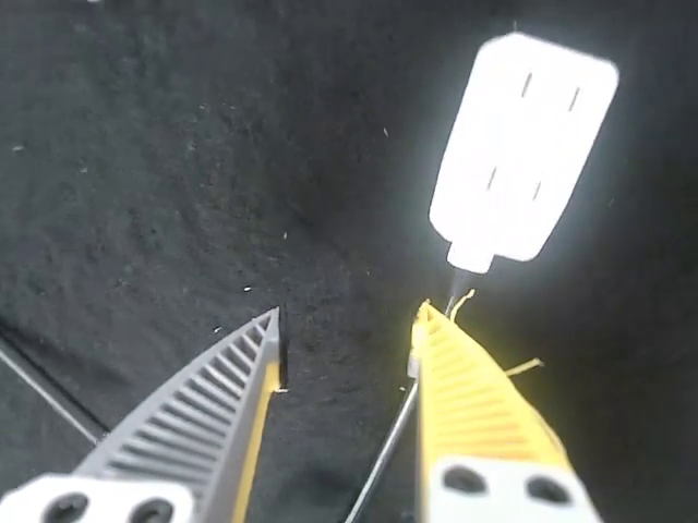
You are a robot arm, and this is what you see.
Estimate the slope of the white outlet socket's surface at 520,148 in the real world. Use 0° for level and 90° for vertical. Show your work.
Normal (right, down, forward): [-0.04, 0.31, -0.95]
Up: [0.02, 0.25, -0.97]
Result: 5 degrees

